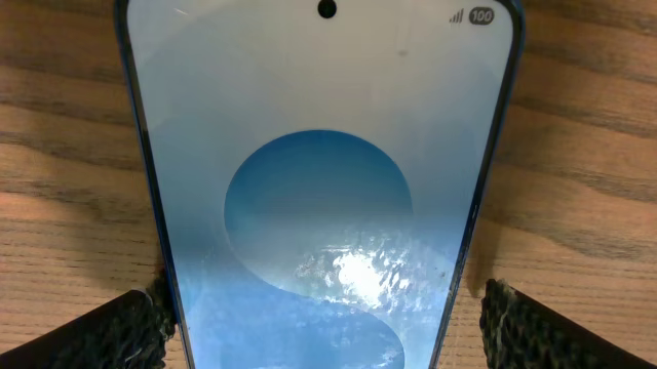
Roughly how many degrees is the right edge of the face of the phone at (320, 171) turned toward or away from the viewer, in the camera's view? Away from the viewer by 1 degree.
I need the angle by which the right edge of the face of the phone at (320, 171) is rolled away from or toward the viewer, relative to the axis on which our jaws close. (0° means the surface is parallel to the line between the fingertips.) Away from the viewer by 3 degrees.
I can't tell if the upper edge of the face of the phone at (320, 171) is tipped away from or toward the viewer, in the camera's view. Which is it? Toward the viewer.
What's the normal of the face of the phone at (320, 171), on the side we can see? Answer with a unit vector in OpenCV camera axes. x=0.04, y=0.43, z=-0.90
